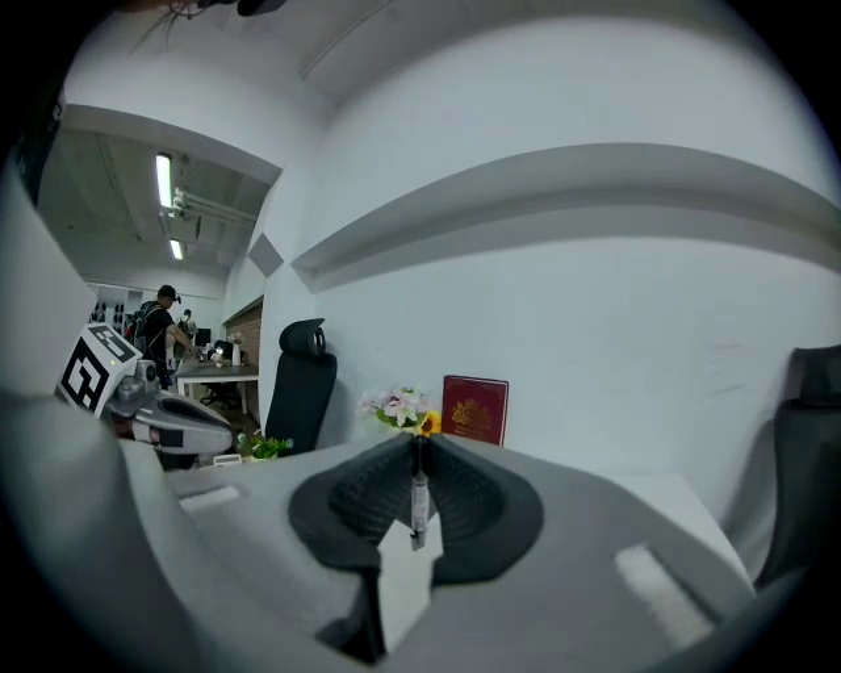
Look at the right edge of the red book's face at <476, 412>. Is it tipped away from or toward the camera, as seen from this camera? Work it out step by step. Normal (right, down, forward): [-0.63, -0.08, -0.77]
Result: Toward.
